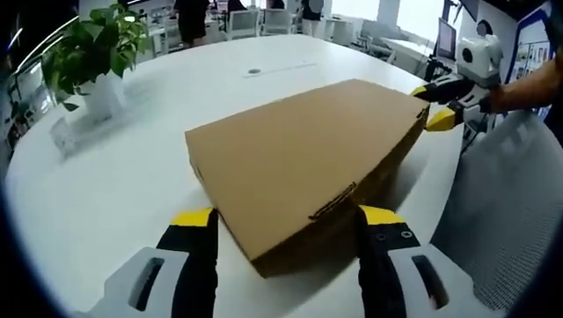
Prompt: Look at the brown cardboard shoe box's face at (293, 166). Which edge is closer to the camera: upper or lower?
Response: the lower edge

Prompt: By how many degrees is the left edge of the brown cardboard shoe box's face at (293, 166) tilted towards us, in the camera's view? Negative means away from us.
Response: -2

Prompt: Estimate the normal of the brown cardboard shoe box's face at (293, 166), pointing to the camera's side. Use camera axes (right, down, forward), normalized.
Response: x=-0.07, y=-0.73, z=-0.68

